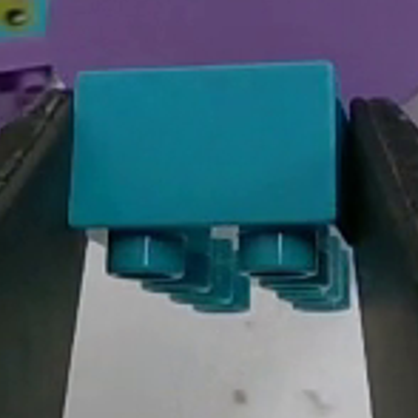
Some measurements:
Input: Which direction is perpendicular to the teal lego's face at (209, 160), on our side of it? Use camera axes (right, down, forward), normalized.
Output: (-0.18, -0.18, -0.97)
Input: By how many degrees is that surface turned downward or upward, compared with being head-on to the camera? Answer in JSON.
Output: {"direction": "up", "degrees": 13}
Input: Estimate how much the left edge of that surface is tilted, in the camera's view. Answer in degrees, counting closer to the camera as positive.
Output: -10
